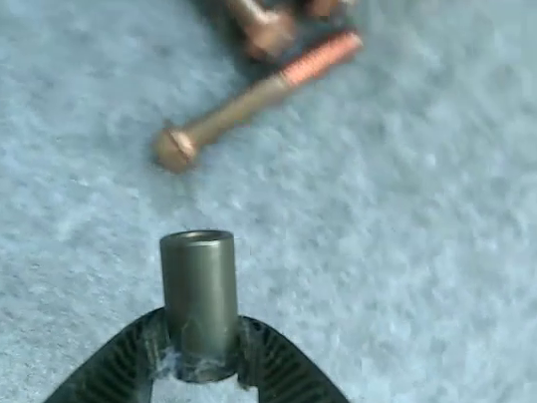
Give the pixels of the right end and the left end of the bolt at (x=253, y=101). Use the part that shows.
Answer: (x=359, y=35) and (x=157, y=159)
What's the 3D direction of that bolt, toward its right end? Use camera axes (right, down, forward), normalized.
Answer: x=0.86, y=-0.51, z=0.07
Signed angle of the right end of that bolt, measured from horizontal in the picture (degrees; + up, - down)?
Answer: 32
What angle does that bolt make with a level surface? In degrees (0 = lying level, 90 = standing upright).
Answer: 6°.
